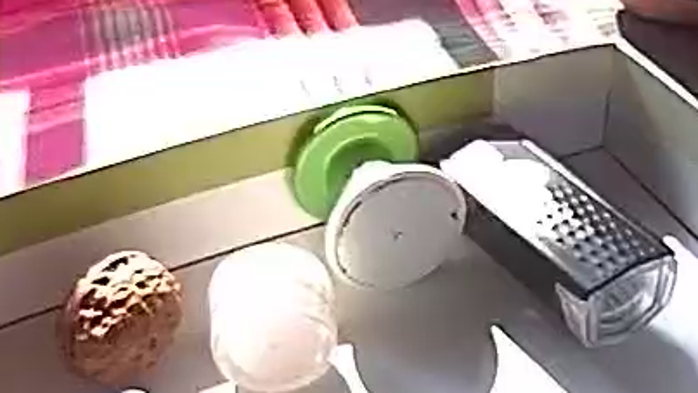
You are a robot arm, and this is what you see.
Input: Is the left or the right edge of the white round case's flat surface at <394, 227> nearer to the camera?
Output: Left
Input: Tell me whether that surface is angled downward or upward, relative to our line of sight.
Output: Down
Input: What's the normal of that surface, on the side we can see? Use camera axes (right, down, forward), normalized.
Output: (0.35, 0.51, -0.79)
